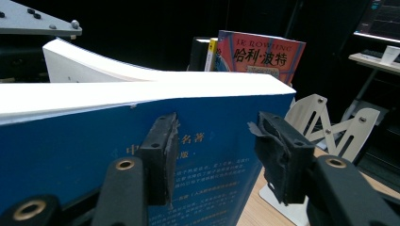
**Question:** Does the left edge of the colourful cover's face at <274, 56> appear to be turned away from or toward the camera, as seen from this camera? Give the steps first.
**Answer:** Normal (right, down, forward): x=0.26, y=0.48, z=-0.84
Result: Toward the camera.

